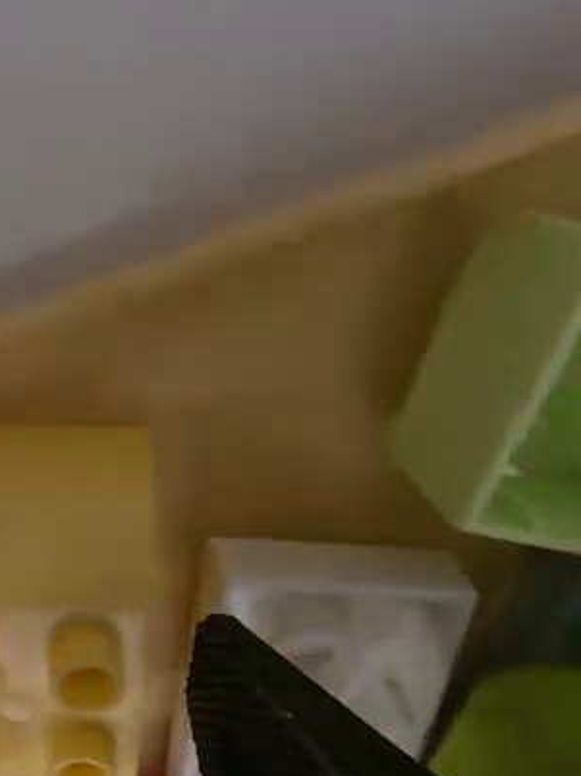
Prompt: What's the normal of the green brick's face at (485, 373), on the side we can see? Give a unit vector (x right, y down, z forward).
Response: x=-0.88, y=-0.23, z=-0.43

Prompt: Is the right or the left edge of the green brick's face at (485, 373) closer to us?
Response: right

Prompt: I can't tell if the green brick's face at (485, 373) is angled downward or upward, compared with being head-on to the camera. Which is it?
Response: up

